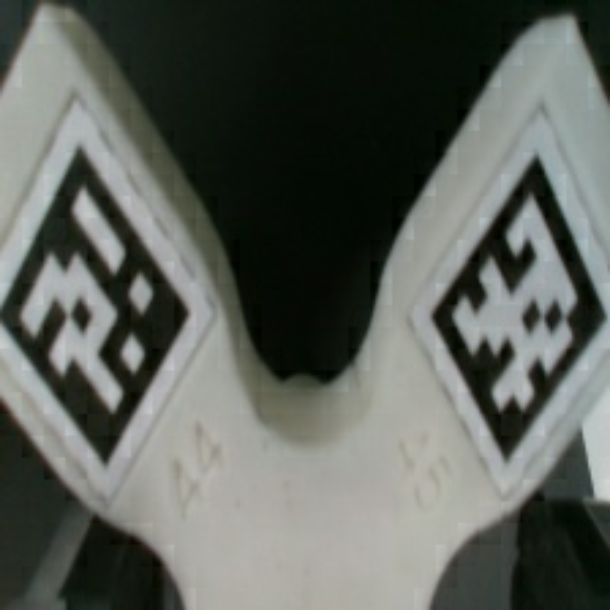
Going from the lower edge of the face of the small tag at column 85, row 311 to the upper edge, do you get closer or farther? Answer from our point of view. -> closer
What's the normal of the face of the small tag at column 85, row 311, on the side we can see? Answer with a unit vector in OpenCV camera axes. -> [0.02, 0.26, -0.97]
